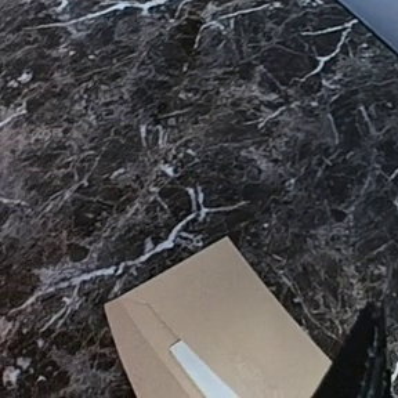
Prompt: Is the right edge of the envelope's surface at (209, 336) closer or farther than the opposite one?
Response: farther

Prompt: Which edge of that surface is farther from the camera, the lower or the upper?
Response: the upper edge

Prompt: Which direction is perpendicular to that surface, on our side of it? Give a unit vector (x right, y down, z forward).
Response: [0.21, -0.45, -0.87]

